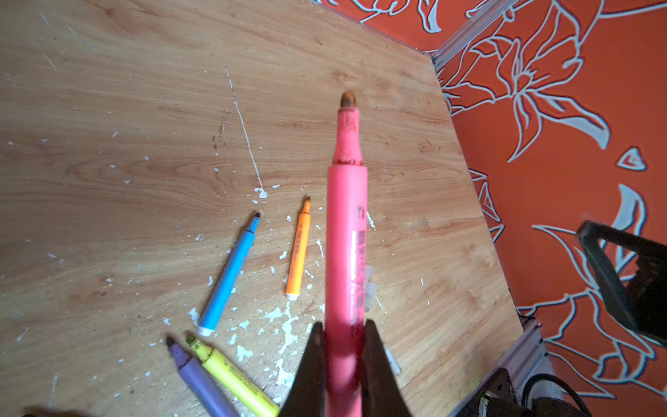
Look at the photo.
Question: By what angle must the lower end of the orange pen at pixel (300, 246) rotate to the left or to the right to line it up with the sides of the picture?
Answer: Turn it to the right by 9°

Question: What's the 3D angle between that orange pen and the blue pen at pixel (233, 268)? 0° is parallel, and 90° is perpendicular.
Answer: 10°

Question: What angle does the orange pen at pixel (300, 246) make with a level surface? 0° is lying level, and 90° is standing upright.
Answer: 0°

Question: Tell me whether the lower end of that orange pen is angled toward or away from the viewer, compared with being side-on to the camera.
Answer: Toward the viewer

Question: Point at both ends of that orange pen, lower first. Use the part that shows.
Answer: (291, 300) and (308, 196)

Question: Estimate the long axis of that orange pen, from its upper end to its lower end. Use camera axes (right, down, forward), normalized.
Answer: [-0.11, 0.92, -0.37]

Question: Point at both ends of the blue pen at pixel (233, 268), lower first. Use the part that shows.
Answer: (202, 335) and (258, 212)

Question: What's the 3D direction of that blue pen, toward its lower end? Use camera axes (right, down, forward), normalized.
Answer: [-0.27, 0.85, -0.45]

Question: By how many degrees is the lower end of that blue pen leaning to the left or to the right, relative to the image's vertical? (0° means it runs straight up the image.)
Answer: To the left by 24°

